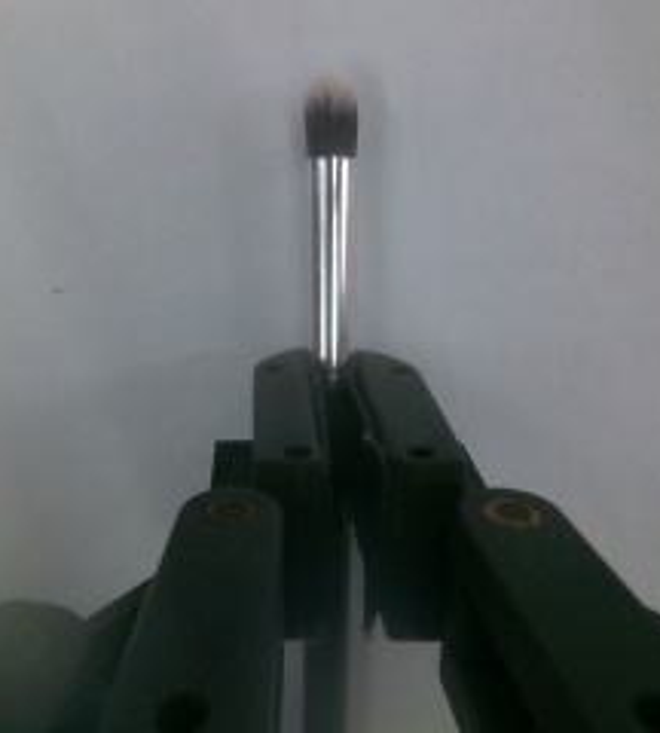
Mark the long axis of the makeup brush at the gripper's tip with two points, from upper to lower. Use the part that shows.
(330,75) and (330,374)

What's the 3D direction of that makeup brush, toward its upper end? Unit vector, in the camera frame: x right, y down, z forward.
[0.00, -0.98, -0.19]

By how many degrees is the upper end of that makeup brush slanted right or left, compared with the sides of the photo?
0°

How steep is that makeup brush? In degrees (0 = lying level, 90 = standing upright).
3°

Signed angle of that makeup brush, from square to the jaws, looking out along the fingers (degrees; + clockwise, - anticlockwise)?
-1

